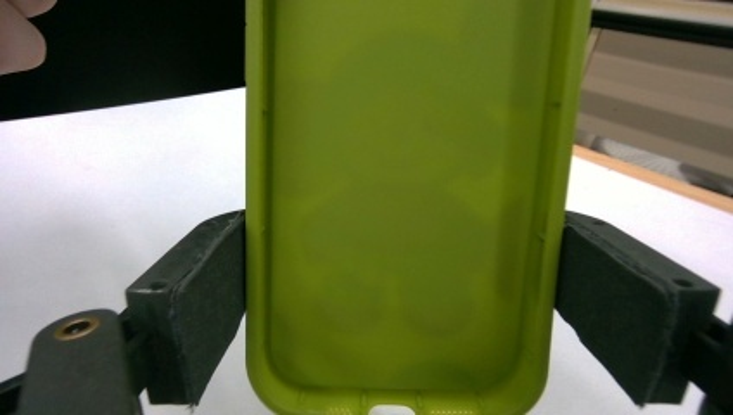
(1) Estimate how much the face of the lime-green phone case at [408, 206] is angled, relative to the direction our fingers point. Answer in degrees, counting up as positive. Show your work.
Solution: Normal (right, down, forward): [0.00, 0.13, -0.99]
Fingers: [-0.01, -0.31, 0.95]
Result: 11
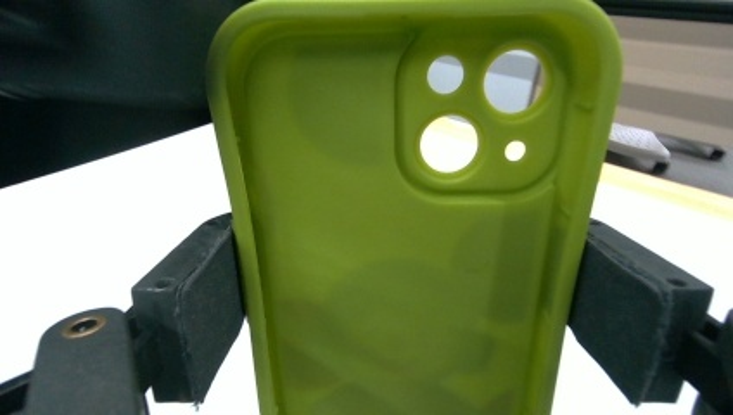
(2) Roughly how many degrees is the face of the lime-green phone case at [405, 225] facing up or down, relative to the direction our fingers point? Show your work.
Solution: Normal (right, down, forward): [0.04, 0.34, -0.94]
Fingers: [-0.01, -0.31, 0.95]
Result: 2 degrees down
